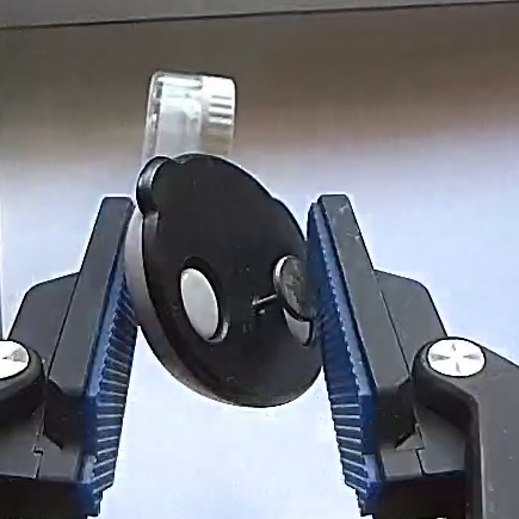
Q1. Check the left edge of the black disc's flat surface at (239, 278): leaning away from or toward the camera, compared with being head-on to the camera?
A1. toward the camera

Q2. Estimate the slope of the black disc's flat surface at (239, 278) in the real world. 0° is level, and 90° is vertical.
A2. 34°

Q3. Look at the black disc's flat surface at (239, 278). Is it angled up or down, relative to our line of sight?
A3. up

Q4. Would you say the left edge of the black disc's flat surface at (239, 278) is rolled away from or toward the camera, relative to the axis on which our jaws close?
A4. toward the camera

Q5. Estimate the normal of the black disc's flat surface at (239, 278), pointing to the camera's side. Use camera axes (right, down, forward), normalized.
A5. (0.68, -0.25, -0.69)

